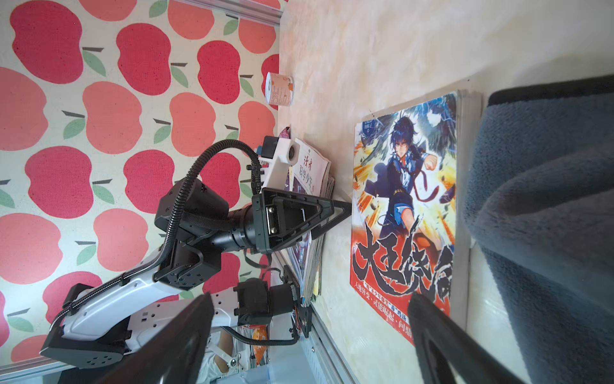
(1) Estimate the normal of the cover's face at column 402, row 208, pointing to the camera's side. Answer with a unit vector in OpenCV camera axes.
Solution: [-0.95, 0.00, -0.33]
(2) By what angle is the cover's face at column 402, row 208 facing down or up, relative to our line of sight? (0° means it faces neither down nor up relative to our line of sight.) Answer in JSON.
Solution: {"direction": "down", "degrees": 3}
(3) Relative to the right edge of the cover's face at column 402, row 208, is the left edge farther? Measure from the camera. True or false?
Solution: true
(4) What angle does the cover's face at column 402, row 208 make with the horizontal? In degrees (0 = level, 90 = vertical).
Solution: 3°
